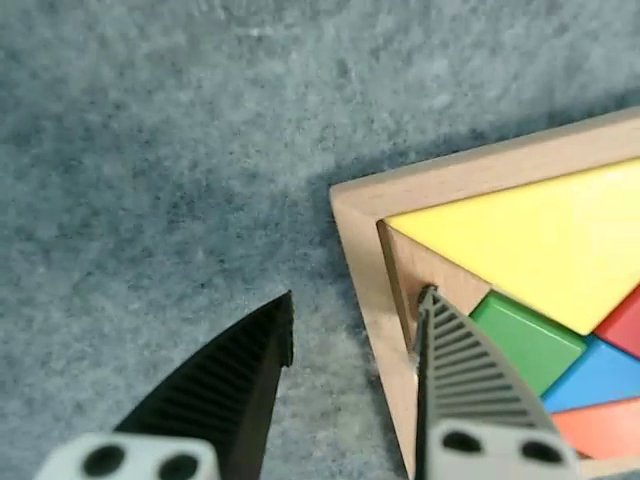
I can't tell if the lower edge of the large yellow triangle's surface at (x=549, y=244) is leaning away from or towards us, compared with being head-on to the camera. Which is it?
away
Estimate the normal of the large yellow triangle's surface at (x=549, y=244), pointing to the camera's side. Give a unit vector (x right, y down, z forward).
x=-0.06, y=0.40, z=-0.92
